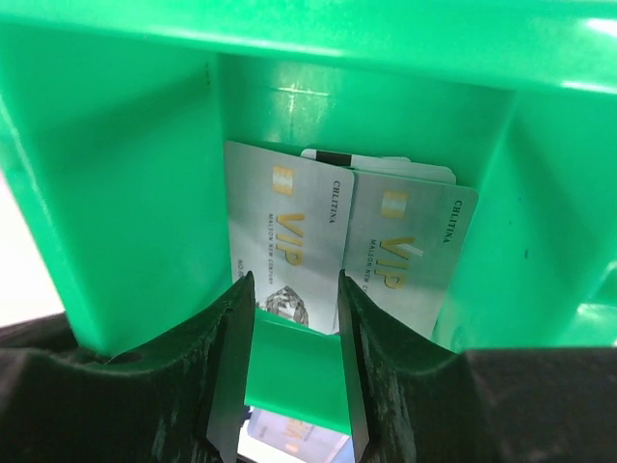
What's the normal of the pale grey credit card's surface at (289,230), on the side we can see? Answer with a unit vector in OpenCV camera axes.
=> [-0.32, 0.51, -0.80]
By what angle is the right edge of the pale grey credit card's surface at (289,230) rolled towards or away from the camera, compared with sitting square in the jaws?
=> towards by 19 degrees
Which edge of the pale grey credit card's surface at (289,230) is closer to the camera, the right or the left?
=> right
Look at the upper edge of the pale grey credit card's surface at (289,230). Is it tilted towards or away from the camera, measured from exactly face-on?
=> towards
